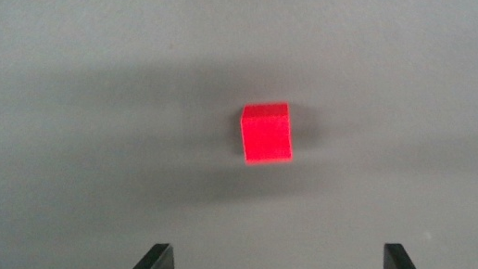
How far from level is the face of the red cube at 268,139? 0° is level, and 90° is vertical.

0°

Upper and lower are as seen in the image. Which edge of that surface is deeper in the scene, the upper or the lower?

the lower edge

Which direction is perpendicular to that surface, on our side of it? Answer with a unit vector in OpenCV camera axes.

(-0.10, 0.34, -0.93)

